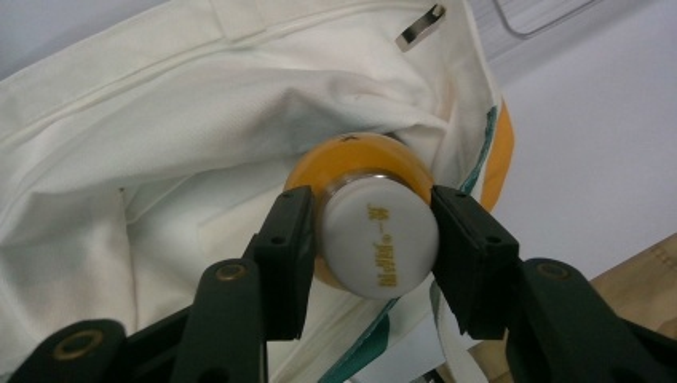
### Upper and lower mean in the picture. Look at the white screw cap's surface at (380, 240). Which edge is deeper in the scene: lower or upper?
The lower edge

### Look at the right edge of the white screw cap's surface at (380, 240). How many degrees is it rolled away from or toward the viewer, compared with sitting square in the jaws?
0 degrees

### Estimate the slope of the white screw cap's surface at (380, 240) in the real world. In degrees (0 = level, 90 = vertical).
3 degrees

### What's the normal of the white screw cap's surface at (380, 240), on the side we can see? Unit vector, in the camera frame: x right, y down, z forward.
x=0.01, y=0.10, z=-1.00

